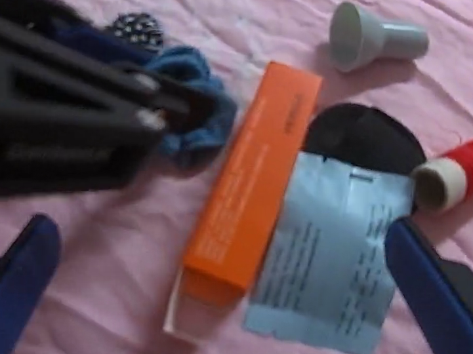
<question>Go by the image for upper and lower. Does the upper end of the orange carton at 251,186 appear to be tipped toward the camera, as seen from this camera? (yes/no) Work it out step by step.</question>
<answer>Ends: upper 296,67; lower 203,302
Axis, lower to upper (right, down, forward): x=0.35, y=-0.86, z=0.37
Result: no</answer>
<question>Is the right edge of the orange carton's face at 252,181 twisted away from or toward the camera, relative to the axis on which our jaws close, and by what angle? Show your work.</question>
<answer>Normal (right, down, forward): x=0.05, y=-0.37, z=-0.93
Line between the fingertips: x=1.00, y=0.00, z=0.04
Result: away from the camera by 1 deg</answer>
